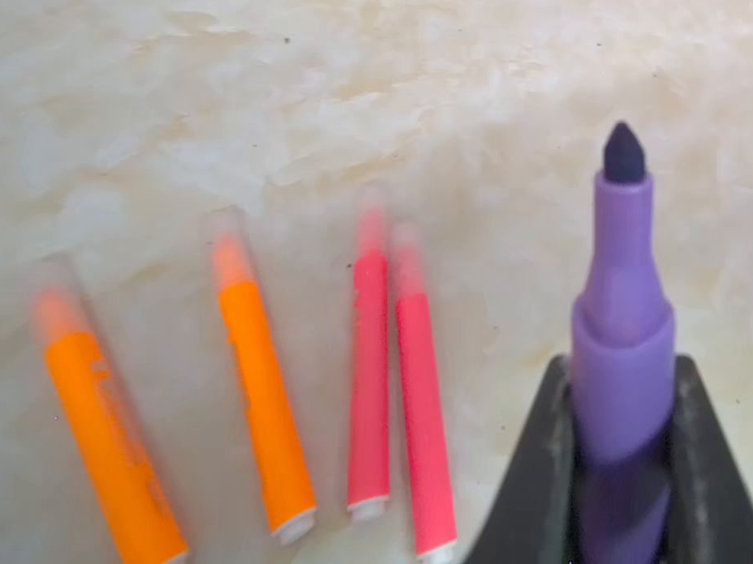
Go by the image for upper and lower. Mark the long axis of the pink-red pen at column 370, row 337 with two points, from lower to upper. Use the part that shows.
column 367, row 520 and column 372, row 185

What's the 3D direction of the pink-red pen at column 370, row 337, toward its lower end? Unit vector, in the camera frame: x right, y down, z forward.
x=0.05, y=0.92, z=-0.40

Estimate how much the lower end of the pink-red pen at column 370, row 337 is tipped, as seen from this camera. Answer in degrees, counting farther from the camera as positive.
-20

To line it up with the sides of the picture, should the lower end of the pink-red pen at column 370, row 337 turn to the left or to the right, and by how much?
turn it 1° right

